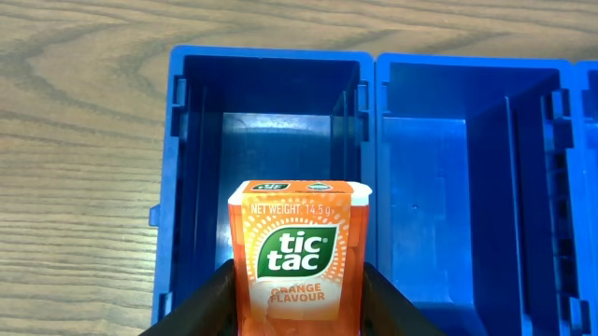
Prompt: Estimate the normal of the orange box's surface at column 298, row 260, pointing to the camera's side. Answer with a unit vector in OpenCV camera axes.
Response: [0.01, 0.18, -0.98]

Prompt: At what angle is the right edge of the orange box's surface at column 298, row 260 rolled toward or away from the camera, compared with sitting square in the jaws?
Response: away from the camera by 3°

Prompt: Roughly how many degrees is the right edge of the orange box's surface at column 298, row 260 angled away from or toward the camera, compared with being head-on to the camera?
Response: 0°

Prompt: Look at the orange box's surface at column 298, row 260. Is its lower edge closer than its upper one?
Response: no

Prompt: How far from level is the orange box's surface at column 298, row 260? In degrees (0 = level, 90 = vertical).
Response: 18°

